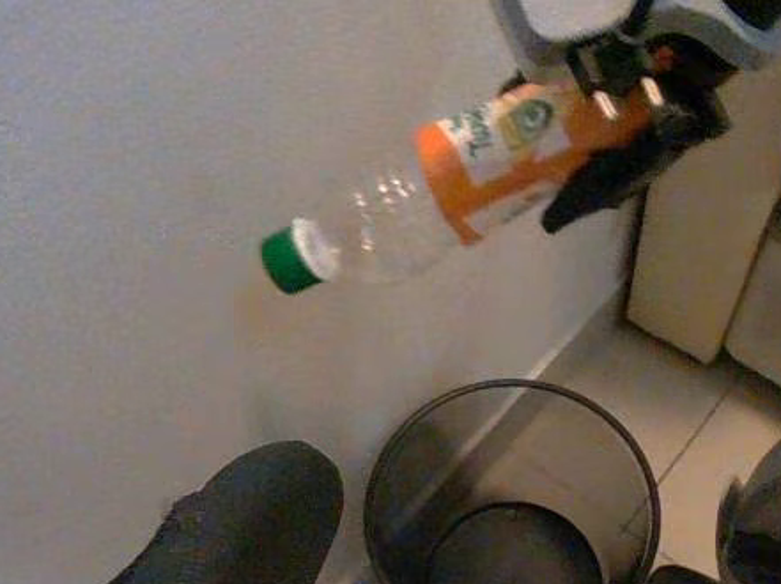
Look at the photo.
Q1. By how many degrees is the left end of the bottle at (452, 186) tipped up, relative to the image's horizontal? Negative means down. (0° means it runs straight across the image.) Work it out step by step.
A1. Ends: left (276, 285); right (638, 83)
Result: -29

